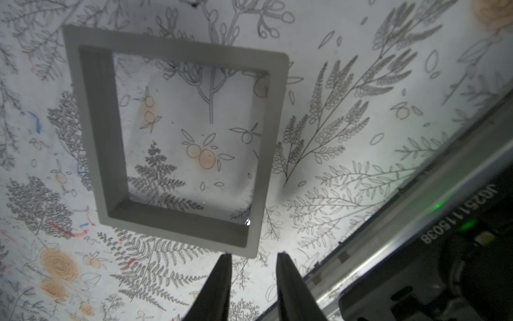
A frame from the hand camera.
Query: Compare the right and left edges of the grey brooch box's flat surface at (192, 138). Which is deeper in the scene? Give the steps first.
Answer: Normal (right, down, forward): (-0.11, 0.33, -0.94)
Result: the left edge
